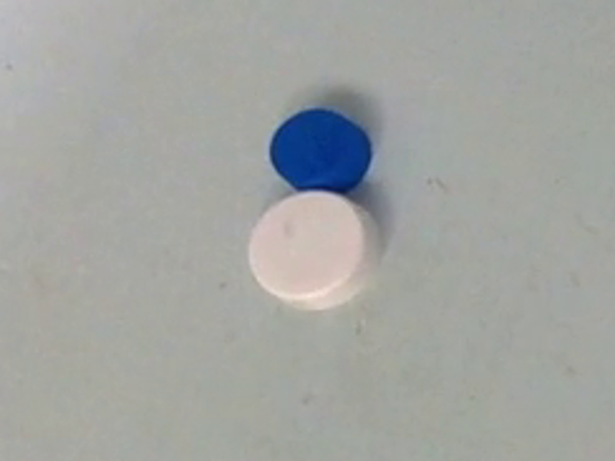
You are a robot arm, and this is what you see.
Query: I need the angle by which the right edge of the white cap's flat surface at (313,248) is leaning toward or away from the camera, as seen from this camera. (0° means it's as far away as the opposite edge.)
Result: Toward by 28 deg.
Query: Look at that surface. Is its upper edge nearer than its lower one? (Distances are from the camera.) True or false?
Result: False.
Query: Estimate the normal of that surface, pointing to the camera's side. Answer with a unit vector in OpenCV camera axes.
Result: [-0.46, -0.23, -0.86]
